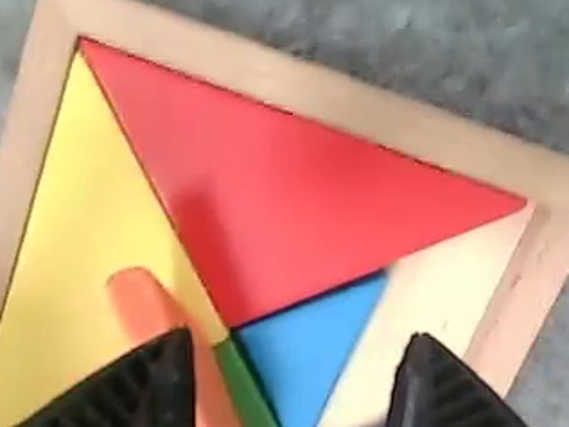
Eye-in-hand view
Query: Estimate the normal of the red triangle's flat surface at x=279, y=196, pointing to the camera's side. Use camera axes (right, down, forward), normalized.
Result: x=-0.04, y=0.26, z=-0.96
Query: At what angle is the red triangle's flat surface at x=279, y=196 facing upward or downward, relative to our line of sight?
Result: 14 degrees downward
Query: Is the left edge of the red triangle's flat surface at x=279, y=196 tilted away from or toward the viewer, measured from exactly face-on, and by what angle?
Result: 3 degrees away from the viewer
